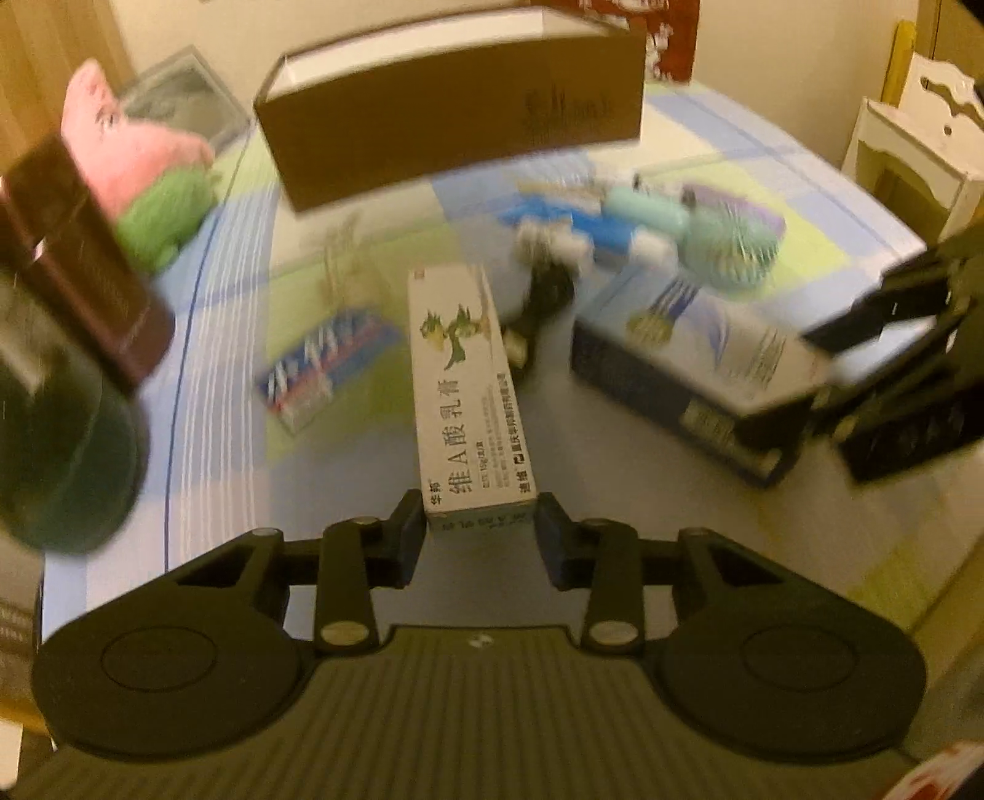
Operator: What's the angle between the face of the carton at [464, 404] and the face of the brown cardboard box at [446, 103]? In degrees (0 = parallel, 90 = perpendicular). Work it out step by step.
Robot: Normal (right, down, forward): (-0.03, -0.57, -0.82)
Other normal: (0.29, 0.80, -0.52)
Result: 88°.
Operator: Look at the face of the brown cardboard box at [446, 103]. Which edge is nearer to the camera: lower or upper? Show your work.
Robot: Normal (right, down, forward): (0.29, 0.80, -0.52)
Result: Upper.
